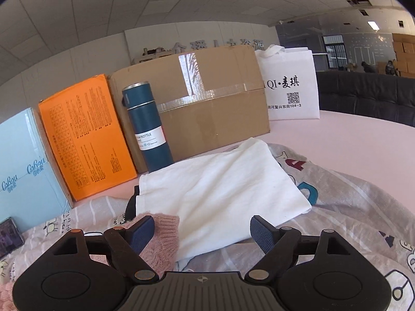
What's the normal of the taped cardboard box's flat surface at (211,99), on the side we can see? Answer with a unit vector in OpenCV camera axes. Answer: [0.31, 0.26, -0.91]
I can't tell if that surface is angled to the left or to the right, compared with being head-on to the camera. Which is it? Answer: right
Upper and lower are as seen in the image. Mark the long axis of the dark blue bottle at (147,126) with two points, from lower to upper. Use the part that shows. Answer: (162,168) and (134,84)
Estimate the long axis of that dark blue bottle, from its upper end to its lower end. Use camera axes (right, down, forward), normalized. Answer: [0.24, 0.91, 0.34]
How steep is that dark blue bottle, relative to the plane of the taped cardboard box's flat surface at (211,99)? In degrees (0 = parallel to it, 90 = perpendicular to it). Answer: 0 degrees
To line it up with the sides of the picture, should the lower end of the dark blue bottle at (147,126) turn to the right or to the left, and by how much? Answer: turn it left by 18 degrees
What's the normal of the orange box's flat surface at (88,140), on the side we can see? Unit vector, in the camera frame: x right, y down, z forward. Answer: [0.36, 0.22, -0.91]
